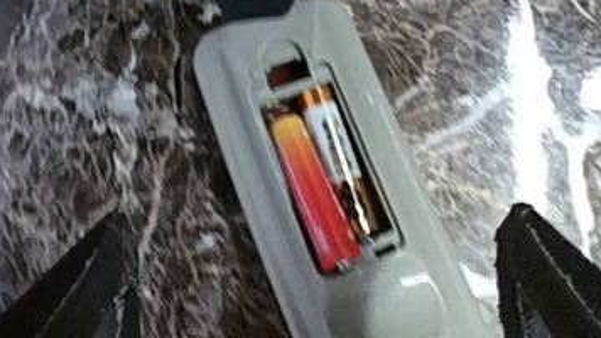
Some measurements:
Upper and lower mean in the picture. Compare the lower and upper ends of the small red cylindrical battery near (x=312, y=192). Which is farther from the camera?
the upper end
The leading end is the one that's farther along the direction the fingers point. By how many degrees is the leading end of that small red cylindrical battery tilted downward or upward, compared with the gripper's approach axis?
30° upward
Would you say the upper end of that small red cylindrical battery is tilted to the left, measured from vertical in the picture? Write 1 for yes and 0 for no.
1
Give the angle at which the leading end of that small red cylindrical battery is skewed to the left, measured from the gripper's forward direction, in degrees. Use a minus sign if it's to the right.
23
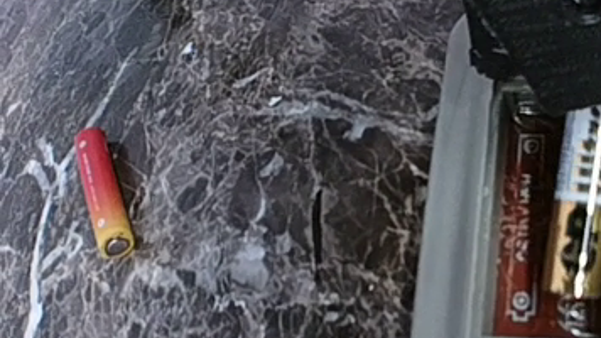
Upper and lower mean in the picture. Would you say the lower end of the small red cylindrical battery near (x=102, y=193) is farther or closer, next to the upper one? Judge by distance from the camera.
closer
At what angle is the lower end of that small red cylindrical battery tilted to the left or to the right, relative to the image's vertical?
15° to the right
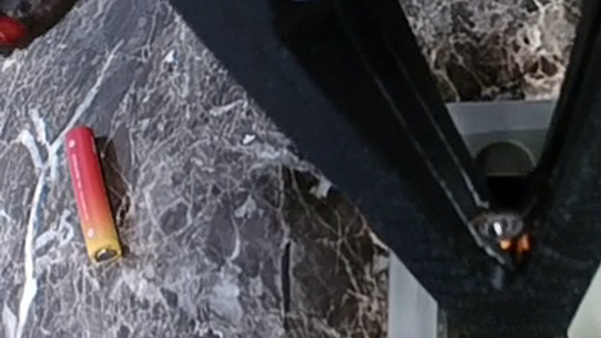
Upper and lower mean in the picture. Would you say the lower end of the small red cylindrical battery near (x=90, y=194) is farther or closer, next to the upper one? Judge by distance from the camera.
closer
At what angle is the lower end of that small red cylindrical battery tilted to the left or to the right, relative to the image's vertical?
13° to the right
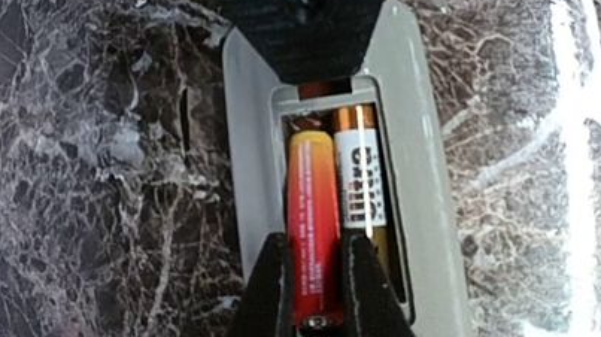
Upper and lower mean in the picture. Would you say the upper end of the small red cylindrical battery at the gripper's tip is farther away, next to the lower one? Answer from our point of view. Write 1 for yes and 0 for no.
1
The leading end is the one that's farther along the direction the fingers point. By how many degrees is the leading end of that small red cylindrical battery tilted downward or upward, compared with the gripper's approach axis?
20° upward
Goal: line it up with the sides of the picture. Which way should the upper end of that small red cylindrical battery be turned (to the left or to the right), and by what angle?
turn it 2° to the right
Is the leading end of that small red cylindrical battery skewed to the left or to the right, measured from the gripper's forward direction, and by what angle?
2° to the left
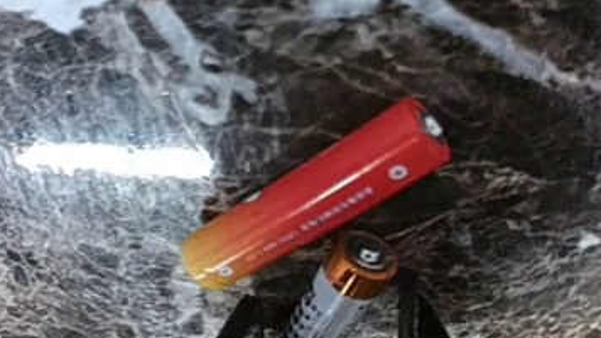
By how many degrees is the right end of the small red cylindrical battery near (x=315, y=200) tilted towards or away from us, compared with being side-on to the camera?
27° towards us
